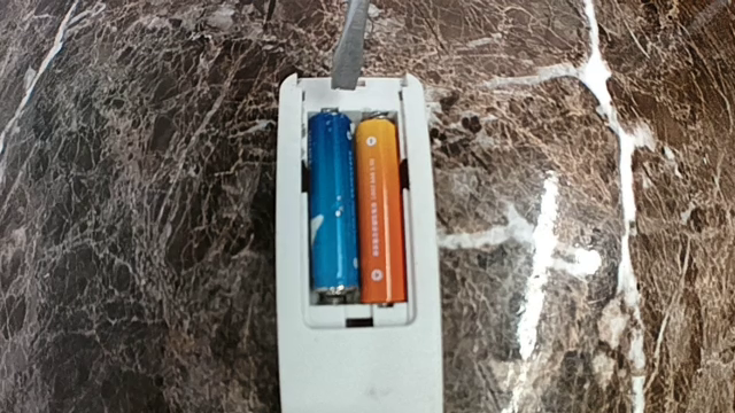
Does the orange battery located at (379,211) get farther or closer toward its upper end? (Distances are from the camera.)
farther
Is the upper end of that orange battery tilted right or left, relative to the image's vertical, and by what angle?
3 degrees left
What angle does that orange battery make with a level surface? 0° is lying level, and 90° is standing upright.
0 degrees
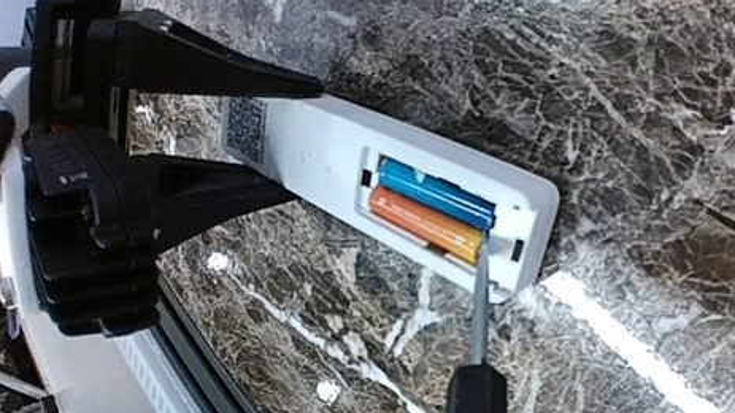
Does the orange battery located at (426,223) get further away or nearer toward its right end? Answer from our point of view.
nearer
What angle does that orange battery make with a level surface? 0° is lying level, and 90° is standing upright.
2 degrees
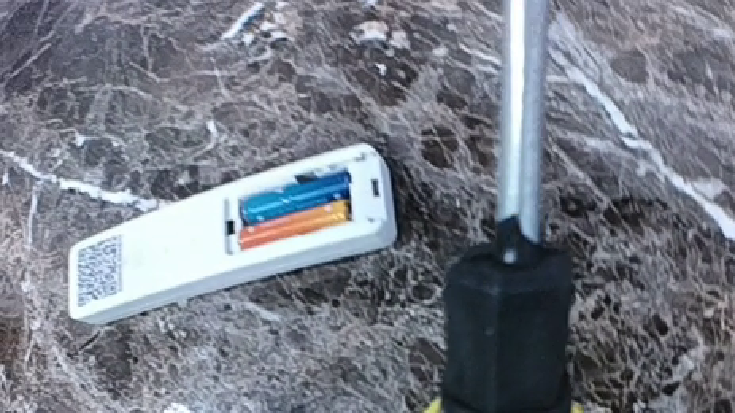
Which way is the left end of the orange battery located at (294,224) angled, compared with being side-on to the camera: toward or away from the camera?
away from the camera
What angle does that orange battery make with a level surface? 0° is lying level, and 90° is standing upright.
2 degrees
